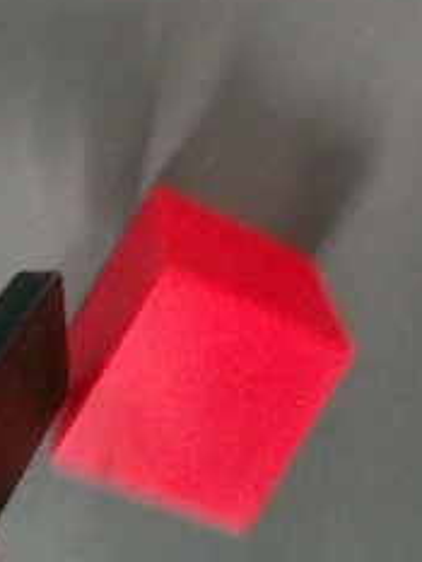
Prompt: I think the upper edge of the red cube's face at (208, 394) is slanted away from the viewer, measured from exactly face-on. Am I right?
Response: no

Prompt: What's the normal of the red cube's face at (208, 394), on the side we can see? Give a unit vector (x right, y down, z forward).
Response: (0.11, 0.39, -0.92)

